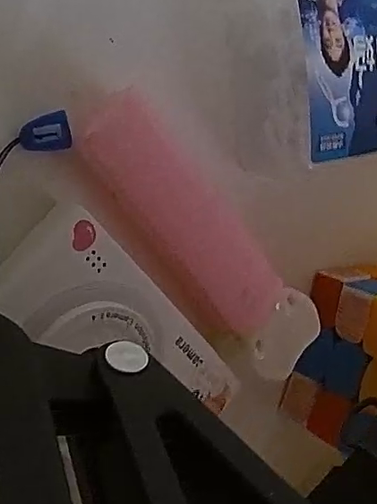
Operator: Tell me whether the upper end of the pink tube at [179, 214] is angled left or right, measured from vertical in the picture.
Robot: left
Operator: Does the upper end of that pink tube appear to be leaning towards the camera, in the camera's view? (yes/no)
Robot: yes
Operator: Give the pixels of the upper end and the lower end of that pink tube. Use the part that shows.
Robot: [89, 107] and [260, 326]
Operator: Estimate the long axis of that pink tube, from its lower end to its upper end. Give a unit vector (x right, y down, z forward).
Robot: x=-0.57, y=-0.67, z=-0.48
